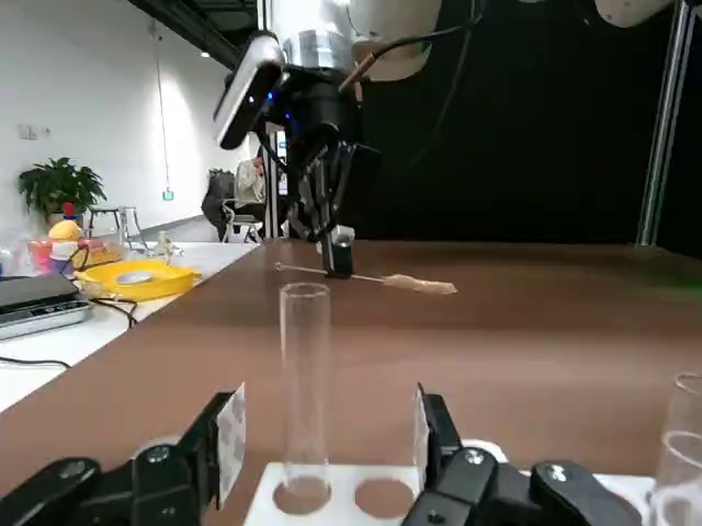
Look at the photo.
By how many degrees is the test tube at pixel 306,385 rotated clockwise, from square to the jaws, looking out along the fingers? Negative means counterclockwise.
4
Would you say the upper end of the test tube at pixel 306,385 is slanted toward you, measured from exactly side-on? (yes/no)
yes
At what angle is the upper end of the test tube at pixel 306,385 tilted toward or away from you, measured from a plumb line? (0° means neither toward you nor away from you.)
toward me by 2 degrees
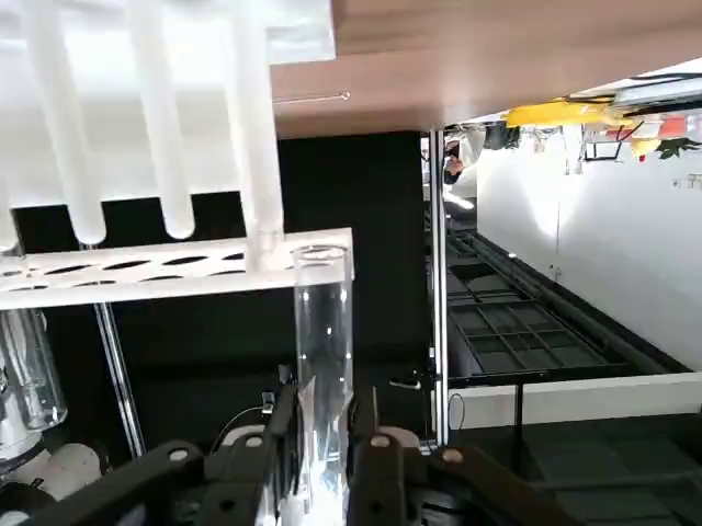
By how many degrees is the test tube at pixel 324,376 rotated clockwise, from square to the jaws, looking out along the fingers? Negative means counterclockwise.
1
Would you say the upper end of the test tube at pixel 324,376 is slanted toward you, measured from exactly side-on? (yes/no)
yes
